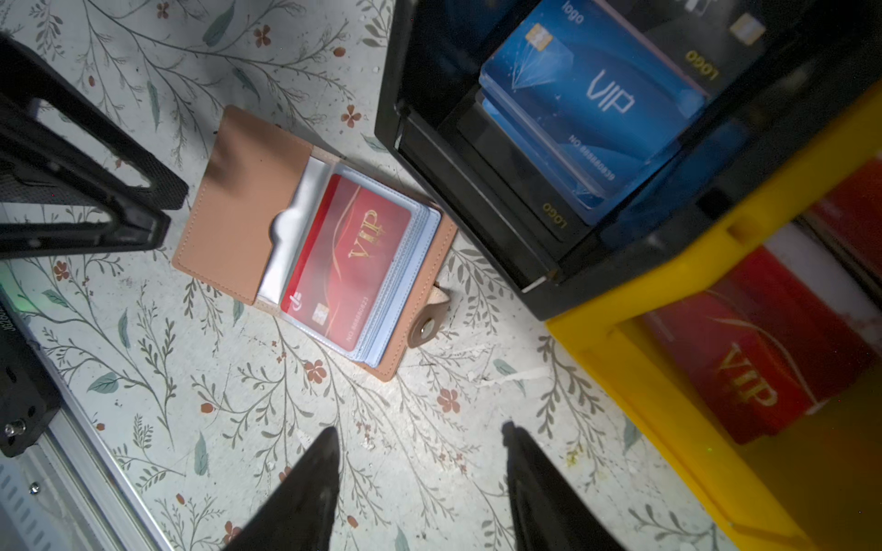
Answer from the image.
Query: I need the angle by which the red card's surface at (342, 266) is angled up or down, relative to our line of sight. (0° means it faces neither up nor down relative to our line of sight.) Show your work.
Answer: Normal (right, down, forward): [-0.12, 0.02, -0.99]
Result: 0 deg
